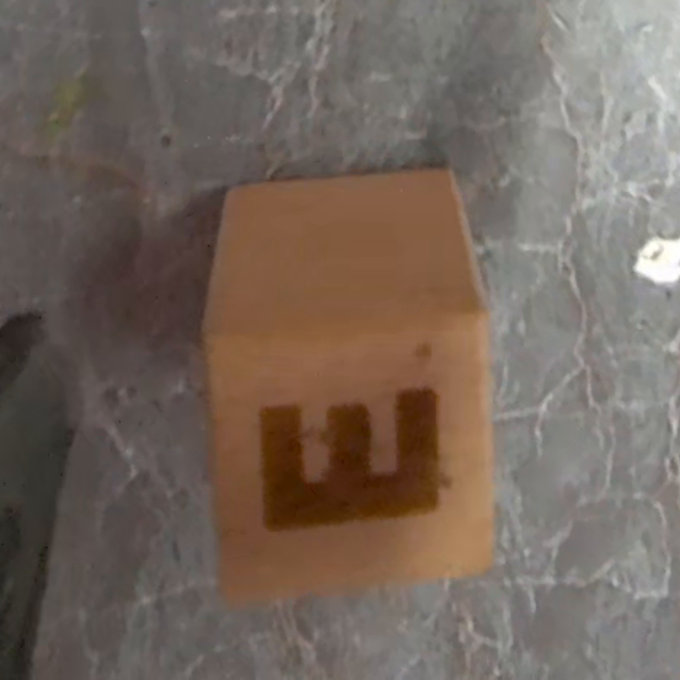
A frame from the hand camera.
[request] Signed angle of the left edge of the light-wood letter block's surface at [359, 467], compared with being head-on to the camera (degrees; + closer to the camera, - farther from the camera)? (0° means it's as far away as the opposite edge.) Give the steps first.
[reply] Normal (right, down, forward): x=0.02, y=0.58, z=-0.81
Result: 3
